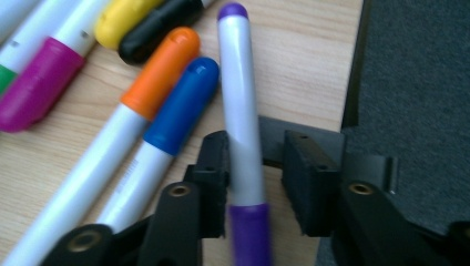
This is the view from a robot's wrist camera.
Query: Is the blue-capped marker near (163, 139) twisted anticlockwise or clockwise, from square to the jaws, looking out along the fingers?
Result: Clockwise
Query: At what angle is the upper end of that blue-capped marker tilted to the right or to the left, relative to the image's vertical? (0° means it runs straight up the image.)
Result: 30° to the right
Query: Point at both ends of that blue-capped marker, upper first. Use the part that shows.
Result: (210, 58) and (112, 231)
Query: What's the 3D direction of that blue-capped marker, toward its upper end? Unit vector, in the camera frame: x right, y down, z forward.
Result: (0.46, -0.88, 0.15)
